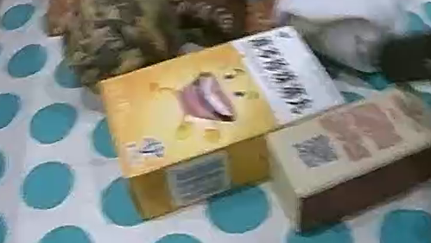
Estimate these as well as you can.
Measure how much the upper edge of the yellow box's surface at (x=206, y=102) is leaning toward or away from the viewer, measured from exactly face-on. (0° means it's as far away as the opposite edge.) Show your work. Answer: Normal (right, down, forward): (-0.08, -0.62, -0.78)
Result: away from the viewer by 41 deg
